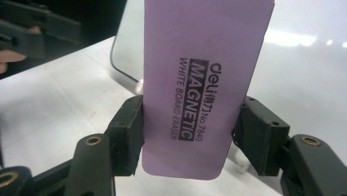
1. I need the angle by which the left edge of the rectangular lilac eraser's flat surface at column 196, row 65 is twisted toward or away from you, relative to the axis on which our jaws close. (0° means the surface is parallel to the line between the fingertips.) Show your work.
Normal (right, down, forward): [-0.06, 0.43, -0.90]
Line between the fingertips: [1.00, 0.01, 0.01]
Result: Away from me by 4°.
